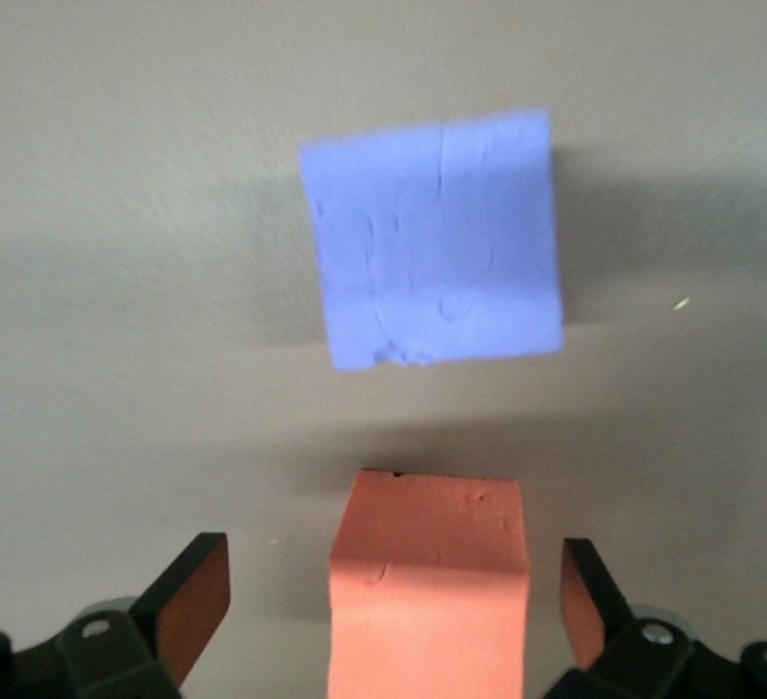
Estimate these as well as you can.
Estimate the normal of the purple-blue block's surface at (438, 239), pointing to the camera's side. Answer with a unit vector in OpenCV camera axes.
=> (-0.10, 0.20, -0.97)
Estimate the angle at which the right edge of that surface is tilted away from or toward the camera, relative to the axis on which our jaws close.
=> 1 degree toward
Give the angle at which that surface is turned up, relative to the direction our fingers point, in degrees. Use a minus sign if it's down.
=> -7
